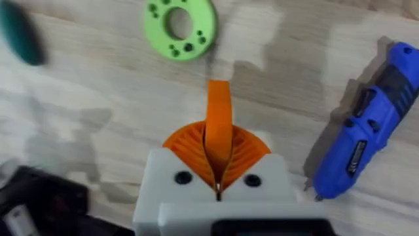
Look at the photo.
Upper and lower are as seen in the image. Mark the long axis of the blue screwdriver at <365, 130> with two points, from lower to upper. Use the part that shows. <320, 202> and <416, 46>
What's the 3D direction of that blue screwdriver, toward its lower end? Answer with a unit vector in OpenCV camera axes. (-0.31, 0.88, 0.35)
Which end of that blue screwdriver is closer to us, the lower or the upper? the upper end
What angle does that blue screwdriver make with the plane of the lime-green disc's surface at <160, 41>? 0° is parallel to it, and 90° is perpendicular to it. 6°
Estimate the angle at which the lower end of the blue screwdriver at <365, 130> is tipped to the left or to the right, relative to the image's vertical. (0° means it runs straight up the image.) to the left by 32°
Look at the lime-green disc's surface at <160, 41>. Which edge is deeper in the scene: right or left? the left edge
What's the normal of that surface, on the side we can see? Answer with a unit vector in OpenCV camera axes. (-0.20, 0.40, -0.89)
